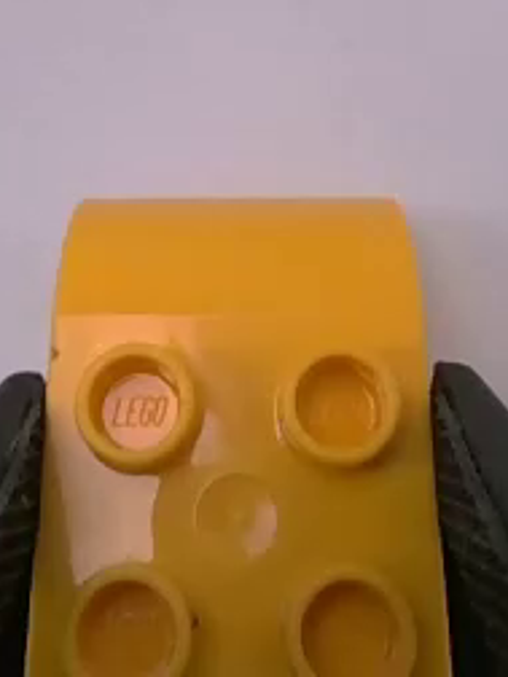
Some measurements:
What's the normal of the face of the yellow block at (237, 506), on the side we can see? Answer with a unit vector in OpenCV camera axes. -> (-0.01, -0.17, -0.99)
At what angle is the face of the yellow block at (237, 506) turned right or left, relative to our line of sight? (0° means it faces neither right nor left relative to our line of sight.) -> Left by 1°.
